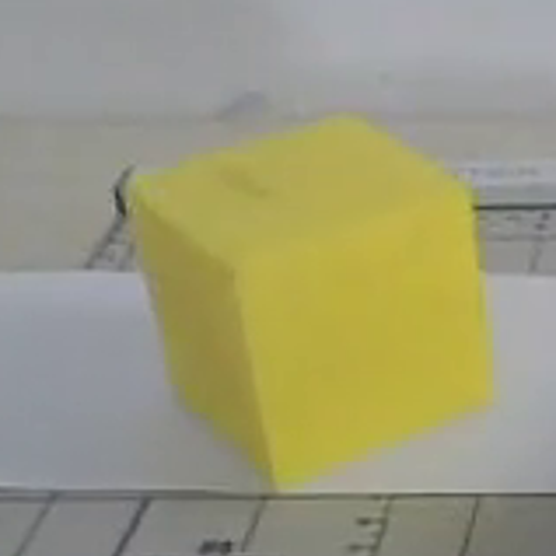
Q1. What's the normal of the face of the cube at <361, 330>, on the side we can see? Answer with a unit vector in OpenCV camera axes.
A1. x=0.44, y=0.35, z=-0.82

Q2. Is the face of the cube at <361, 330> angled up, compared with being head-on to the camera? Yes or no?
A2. no

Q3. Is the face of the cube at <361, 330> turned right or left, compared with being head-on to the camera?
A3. right

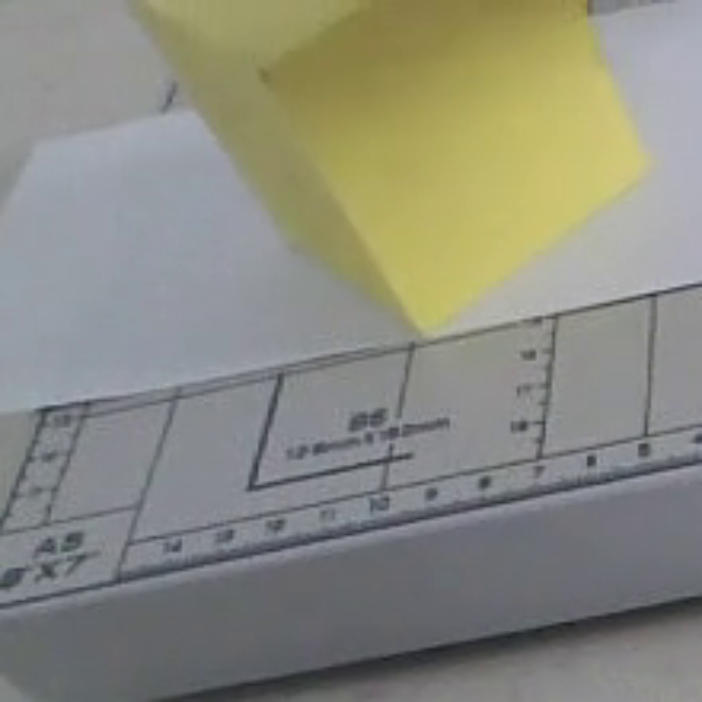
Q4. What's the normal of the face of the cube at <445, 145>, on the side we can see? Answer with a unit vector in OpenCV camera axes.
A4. x=0.44, y=0.37, z=-0.82

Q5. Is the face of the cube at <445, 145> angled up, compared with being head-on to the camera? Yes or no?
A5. no

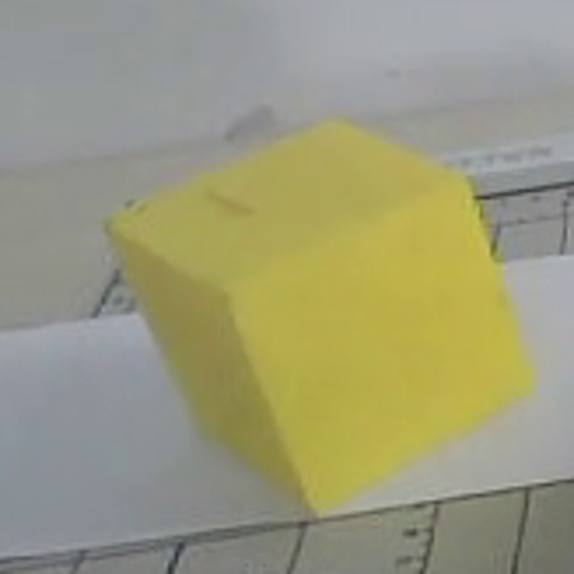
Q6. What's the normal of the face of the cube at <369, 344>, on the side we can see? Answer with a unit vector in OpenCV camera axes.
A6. x=0.46, y=0.28, z=-0.84

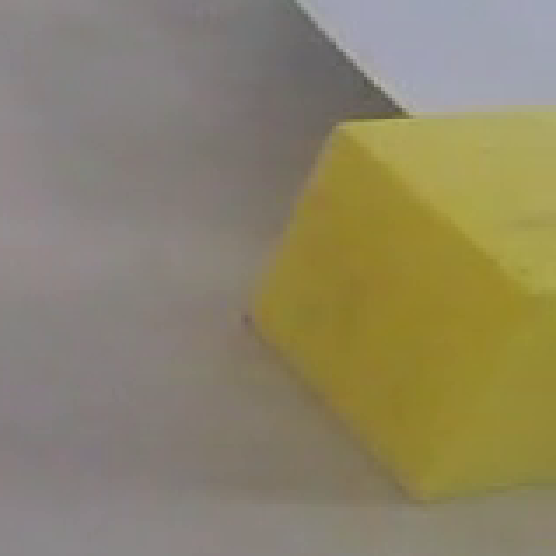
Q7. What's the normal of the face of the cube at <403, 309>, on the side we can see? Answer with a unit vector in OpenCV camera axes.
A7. x=-0.74, y=0.13, z=-0.66

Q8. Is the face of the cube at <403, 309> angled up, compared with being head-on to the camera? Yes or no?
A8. no

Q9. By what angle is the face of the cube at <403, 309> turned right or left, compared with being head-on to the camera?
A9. left by 45 degrees

